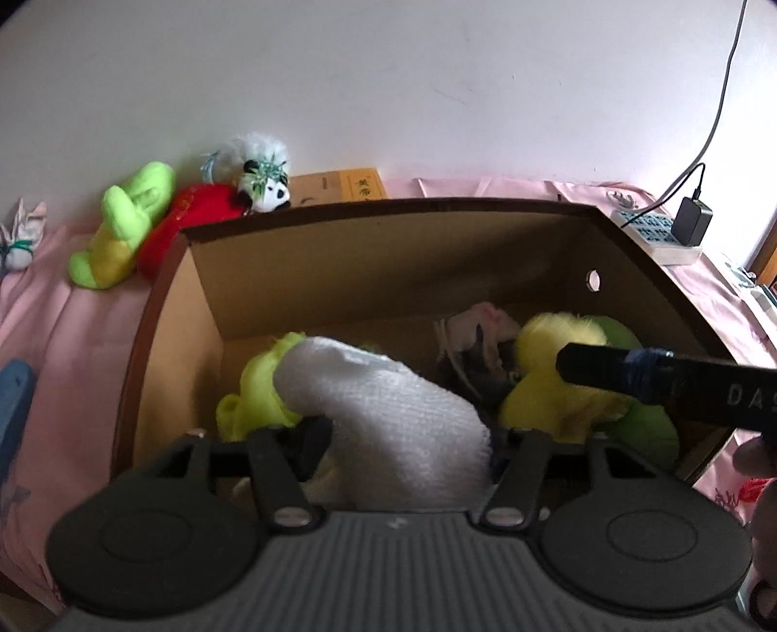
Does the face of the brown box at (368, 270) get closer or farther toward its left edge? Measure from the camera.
closer
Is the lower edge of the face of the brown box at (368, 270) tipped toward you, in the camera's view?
no
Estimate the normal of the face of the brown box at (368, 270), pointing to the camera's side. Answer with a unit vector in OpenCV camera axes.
[0.23, 0.69, -0.69]
